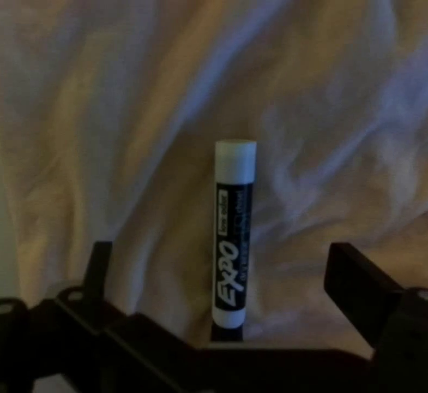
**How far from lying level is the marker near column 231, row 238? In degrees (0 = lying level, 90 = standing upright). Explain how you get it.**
Ends: upper column 238, row 139; lower column 225, row 342
Axis, lower to upper (right, down, forward): x=0.04, y=-0.95, z=-0.31
Up: x=-0.02, y=0.27, z=-0.96
Result: 2°

